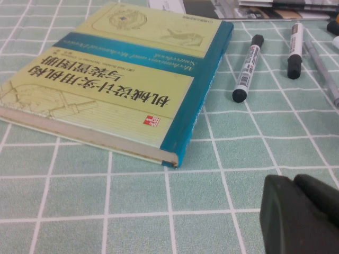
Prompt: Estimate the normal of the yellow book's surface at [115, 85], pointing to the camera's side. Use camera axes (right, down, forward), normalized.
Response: [0.05, -0.74, -0.68]

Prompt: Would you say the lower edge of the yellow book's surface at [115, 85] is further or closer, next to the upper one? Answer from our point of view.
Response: Closer.

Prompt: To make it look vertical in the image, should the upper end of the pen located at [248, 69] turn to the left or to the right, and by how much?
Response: Turn it left by 18°.

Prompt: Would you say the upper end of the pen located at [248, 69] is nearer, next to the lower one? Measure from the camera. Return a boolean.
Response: False

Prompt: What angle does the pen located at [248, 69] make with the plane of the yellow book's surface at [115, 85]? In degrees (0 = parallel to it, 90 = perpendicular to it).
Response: 2°.

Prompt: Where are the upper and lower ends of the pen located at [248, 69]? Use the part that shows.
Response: [259, 34] and [237, 102]

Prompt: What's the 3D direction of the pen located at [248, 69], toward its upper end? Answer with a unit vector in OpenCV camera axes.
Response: [0.33, -0.60, 0.73]

